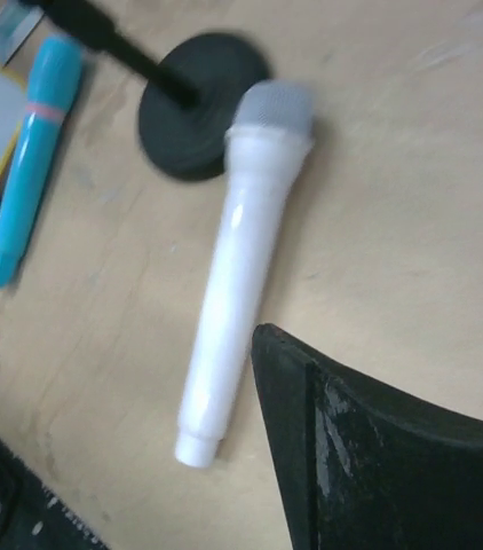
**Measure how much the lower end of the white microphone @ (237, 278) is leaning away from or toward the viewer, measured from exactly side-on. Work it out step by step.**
Ends: lower (193, 467); upper (282, 80)
Axis, upper to lower (right, down, forward): x=-0.22, y=0.98, z=0.03
Result: Away by 2°

